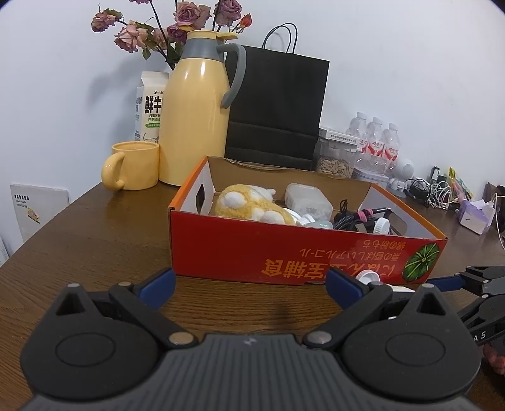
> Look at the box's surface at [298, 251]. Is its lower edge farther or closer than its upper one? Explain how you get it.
Normal (right, down, forward): x=0.04, y=0.44, z=-0.90
Result: farther
